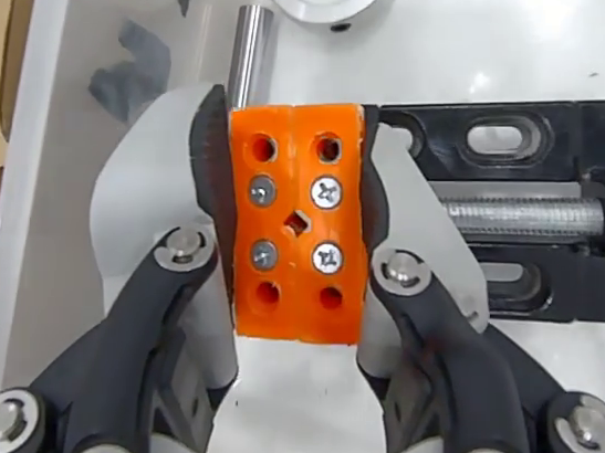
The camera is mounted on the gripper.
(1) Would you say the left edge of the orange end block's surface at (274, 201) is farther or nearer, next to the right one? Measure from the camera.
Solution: Farther
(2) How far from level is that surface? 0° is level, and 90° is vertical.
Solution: 3°
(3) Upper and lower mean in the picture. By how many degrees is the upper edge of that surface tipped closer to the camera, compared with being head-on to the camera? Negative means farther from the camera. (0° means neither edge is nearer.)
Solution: 3
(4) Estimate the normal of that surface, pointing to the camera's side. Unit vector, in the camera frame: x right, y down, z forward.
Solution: [-0.22, 0.10, -0.97]
